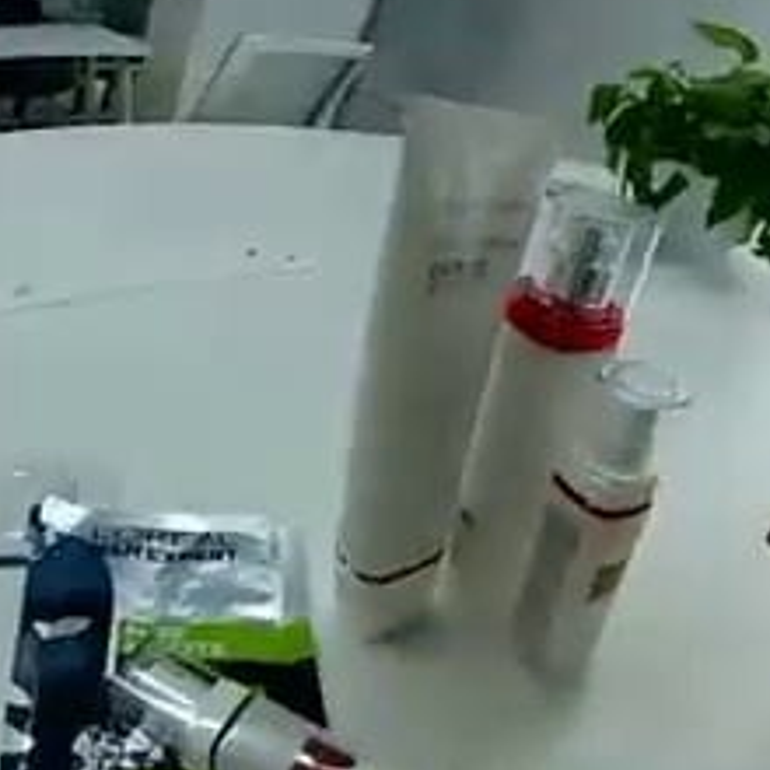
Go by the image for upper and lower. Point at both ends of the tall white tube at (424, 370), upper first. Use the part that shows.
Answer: (492, 109) and (385, 638)
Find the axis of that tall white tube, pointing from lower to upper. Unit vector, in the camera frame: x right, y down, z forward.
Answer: x=0.14, y=-0.89, z=-0.44
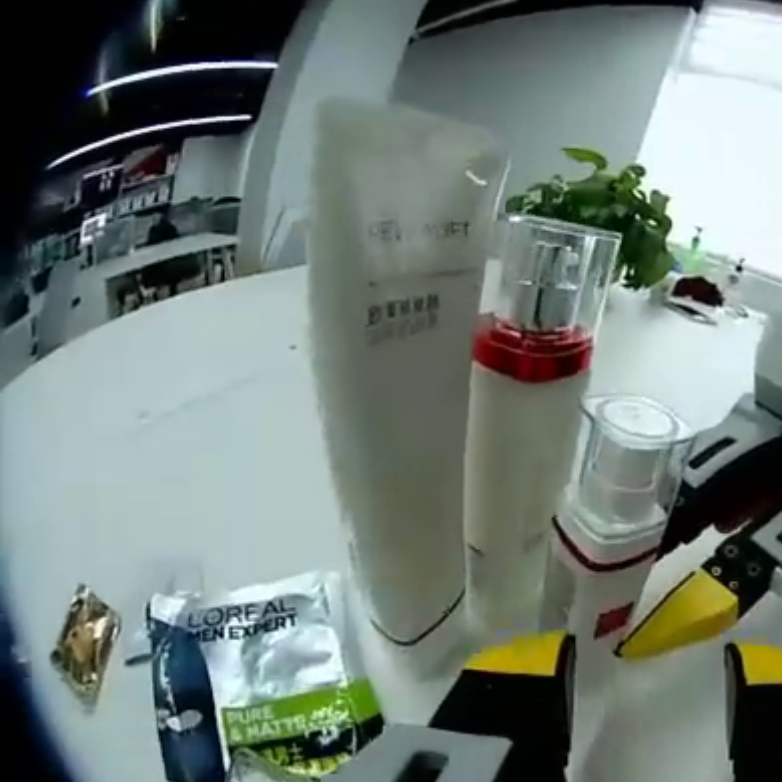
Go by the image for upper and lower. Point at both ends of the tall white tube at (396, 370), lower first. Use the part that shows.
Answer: (428, 642) and (435, 101)
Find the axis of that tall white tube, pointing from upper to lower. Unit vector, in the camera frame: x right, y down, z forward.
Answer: x=0.03, y=0.93, z=0.37
